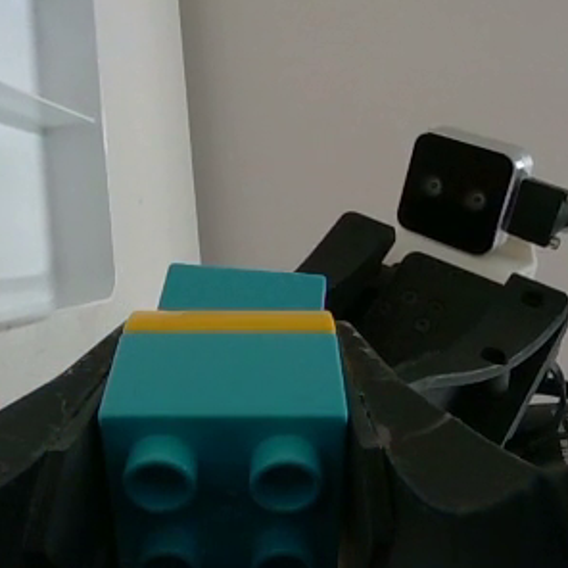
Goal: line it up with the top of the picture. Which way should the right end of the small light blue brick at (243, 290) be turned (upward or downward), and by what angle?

turn it 3 degrees up

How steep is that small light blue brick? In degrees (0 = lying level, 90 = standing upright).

78 degrees

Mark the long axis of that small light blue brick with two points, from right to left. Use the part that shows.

(324, 294) and (160, 285)

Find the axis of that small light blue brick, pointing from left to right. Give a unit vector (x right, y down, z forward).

[1.00, 0.05, 0.03]

